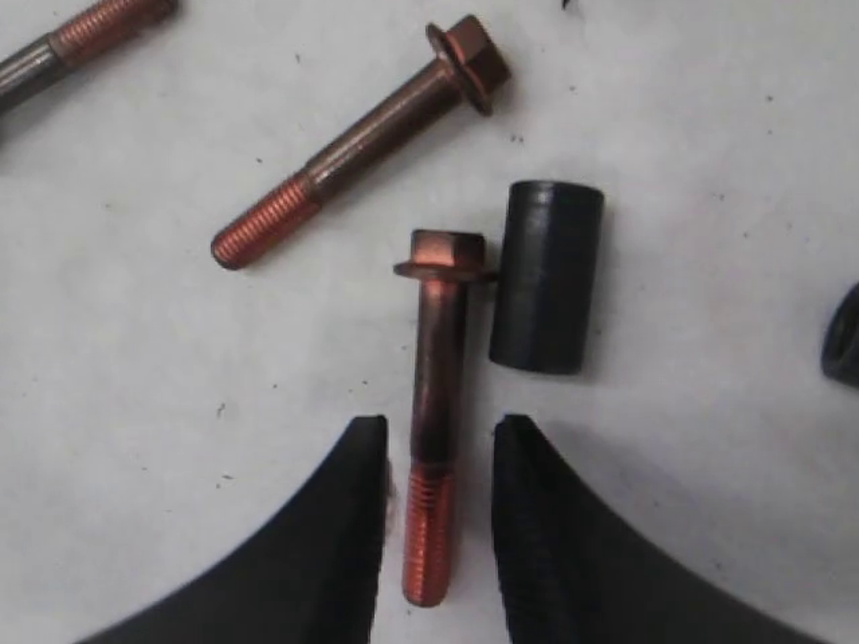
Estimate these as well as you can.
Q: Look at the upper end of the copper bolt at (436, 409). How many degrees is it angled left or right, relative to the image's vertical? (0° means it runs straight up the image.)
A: right by 4°
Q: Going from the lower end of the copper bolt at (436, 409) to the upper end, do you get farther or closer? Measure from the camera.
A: closer
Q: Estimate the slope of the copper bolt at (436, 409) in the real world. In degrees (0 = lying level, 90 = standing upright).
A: 6°
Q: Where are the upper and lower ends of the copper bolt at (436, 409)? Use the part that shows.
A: (448, 232) and (423, 606)
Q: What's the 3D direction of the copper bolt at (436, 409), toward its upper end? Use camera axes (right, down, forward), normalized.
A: x=0.06, y=-0.99, z=-0.15
